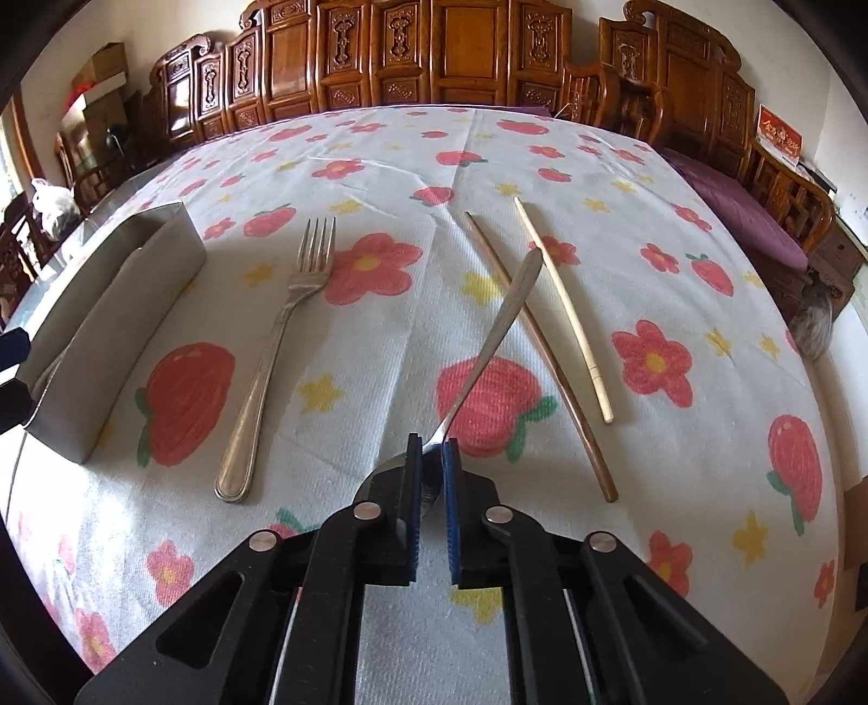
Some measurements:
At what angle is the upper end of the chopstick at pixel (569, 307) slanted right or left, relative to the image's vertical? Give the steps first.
Ends: upper (514, 197); lower (611, 422)
Result: left by 23°
